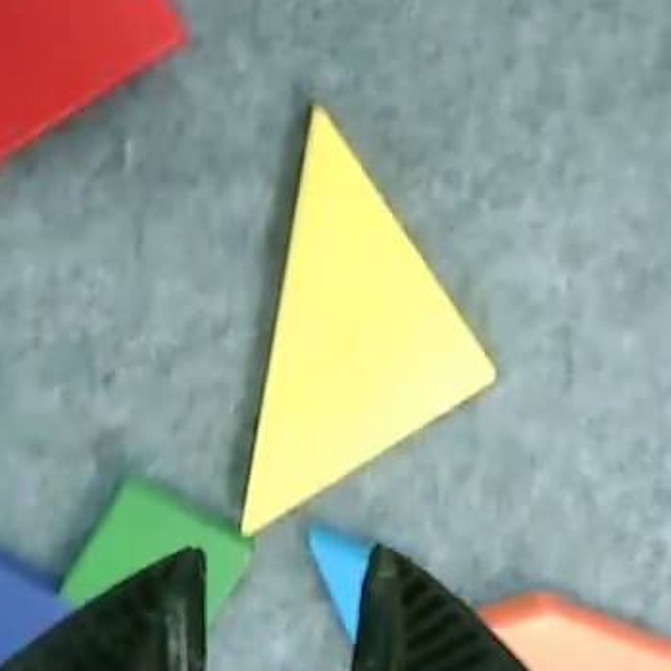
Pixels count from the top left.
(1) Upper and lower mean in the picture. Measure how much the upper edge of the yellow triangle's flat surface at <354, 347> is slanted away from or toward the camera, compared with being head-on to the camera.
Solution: Toward by 15 degrees
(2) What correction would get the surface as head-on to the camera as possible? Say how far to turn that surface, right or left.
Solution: Turn it left by 6 degrees
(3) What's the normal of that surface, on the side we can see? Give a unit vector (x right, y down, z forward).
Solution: [0.08, 0.25, -0.96]
